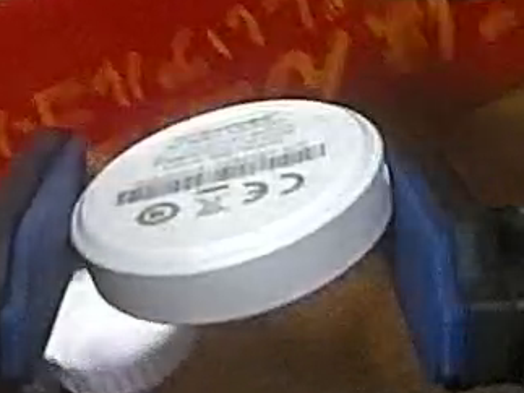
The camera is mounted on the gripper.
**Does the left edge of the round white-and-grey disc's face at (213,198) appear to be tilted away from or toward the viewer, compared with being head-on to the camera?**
away

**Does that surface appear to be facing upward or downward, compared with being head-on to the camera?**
up

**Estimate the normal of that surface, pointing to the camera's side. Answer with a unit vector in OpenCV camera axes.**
x=-0.21, y=-0.80, z=-0.55

